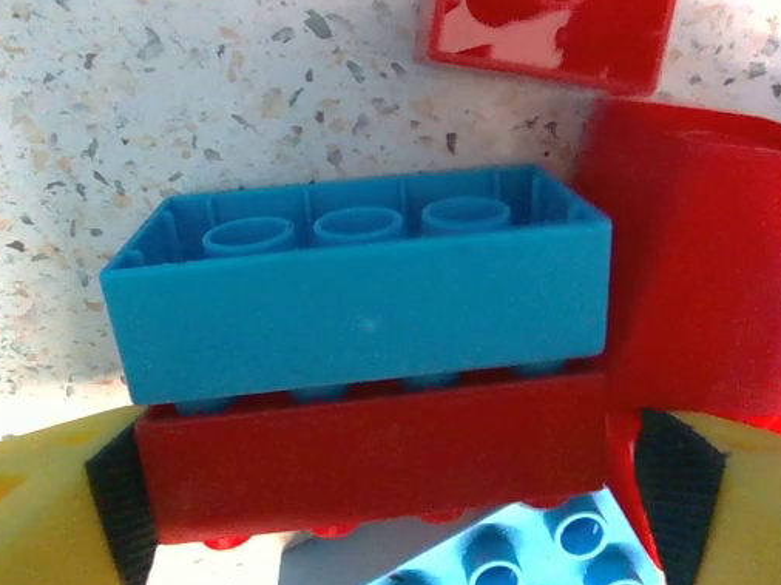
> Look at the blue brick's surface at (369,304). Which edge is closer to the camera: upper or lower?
upper
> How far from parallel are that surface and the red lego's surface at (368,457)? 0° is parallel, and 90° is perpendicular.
0°
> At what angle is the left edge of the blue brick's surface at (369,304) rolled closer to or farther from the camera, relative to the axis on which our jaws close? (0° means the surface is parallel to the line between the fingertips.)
6° closer
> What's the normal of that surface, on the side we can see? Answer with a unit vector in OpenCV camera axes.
(0.08, 0.36, -0.93)
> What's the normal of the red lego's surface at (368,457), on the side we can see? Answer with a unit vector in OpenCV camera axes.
(0.08, 0.35, -0.93)
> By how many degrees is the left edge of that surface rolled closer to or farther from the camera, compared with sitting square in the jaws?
6° closer
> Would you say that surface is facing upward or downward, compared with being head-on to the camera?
down
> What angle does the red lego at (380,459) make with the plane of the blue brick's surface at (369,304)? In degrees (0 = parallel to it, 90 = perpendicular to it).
0°
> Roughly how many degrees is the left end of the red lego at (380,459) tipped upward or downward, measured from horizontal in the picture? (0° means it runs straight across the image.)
8° down
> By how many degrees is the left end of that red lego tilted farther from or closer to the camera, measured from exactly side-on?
0°
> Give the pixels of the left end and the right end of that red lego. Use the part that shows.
(134,491) and (614,426)
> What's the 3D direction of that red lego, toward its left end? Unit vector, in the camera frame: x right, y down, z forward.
(-0.99, 0.11, -0.04)
